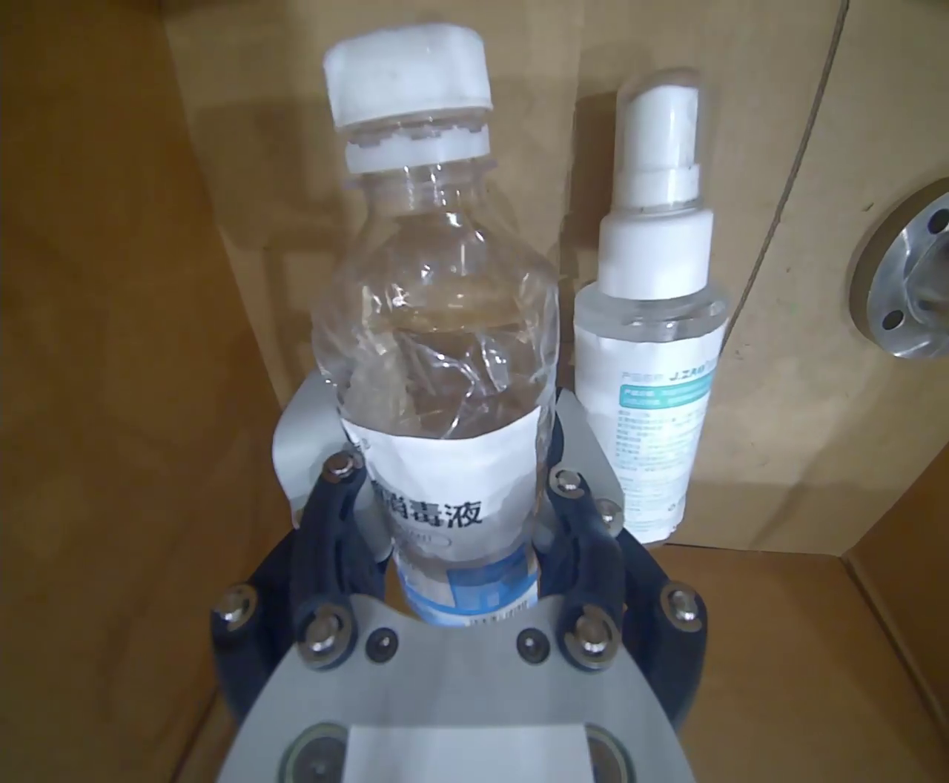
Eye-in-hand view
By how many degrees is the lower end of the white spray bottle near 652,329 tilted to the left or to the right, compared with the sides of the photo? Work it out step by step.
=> Ends: lower 641,542; upper 653,82
Result: 2 deg to the left
